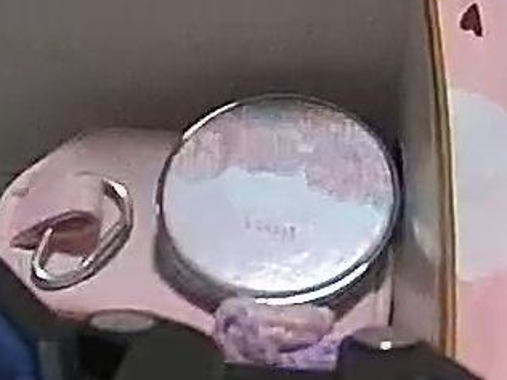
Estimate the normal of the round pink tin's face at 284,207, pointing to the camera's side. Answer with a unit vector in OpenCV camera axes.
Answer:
[-0.03, -0.56, -0.83]
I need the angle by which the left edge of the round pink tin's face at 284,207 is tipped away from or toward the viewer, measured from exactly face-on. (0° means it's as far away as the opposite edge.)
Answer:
0°
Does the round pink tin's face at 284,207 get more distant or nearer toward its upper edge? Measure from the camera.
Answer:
more distant
